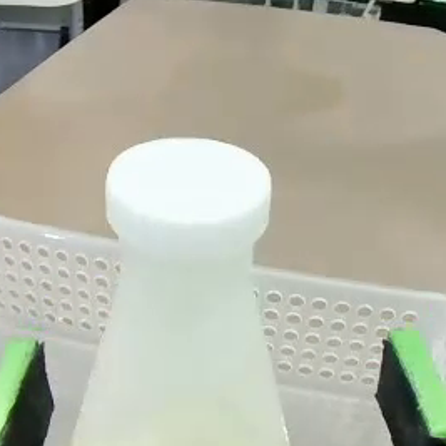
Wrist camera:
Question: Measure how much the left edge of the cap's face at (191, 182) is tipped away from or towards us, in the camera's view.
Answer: 4° towards us

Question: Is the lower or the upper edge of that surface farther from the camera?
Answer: The upper edge

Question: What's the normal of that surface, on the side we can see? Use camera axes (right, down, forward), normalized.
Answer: x=0.06, y=-0.83, z=-0.56

